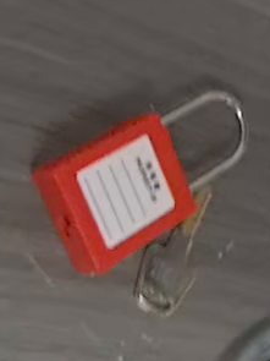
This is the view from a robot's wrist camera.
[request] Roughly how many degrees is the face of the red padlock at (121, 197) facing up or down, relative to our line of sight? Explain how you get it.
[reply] Normal (right, down, forward): (0.47, -0.03, -0.88)
Result: up by 1°
